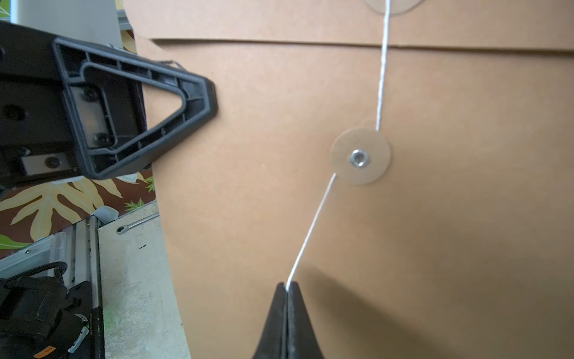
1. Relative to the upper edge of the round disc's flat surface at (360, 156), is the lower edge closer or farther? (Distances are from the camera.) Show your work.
Normal (right, down, forward): (-0.31, 0.38, -0.87)
Result: Farther
